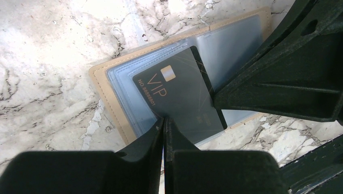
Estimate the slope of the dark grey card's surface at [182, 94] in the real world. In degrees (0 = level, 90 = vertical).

4 degrees.

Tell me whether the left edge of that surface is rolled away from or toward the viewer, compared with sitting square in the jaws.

Toward.

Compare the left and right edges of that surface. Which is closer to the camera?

The left edge.

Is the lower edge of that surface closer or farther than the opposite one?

Farther.

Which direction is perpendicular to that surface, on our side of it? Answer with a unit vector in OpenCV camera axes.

x=0.20, y=0.27, z=-0.94

